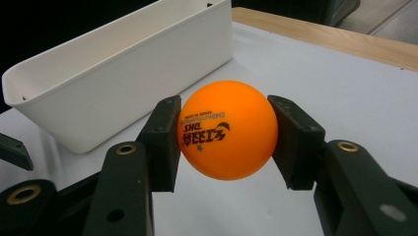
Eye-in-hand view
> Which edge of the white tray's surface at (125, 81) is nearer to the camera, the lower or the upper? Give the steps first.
Normal (right, down, forward): x=0.64, y=0.51, z=-0.57
Result: upper
